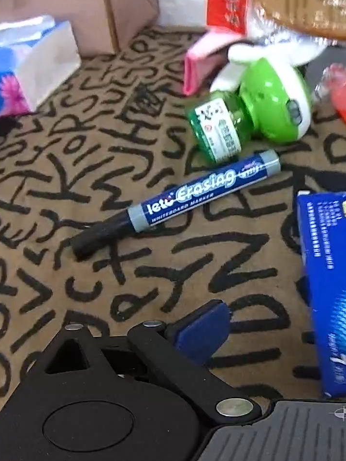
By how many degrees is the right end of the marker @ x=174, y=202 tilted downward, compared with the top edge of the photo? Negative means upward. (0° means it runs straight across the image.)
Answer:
-23
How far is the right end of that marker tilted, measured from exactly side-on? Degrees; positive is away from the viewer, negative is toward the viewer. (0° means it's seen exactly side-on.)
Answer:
-1
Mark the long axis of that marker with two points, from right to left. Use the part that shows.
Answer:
x=279, y=159 and x=72, y=249
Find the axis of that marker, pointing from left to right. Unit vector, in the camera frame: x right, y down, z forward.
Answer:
[0.92, -0.40, -0.05]
